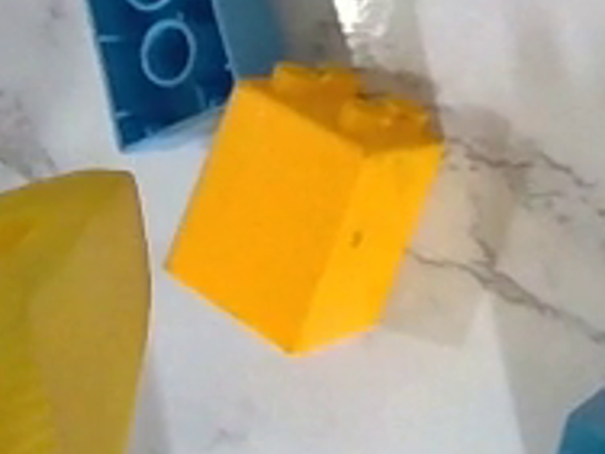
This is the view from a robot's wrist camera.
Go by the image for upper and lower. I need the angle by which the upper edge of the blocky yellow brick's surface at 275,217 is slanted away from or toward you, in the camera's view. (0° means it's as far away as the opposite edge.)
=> Toward me by 6 degrees.
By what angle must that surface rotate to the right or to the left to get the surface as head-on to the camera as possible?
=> Turn it to the right by 32 degrees.
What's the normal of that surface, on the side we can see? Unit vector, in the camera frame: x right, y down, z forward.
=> x=-0.51, y=0.10, z=-0.85
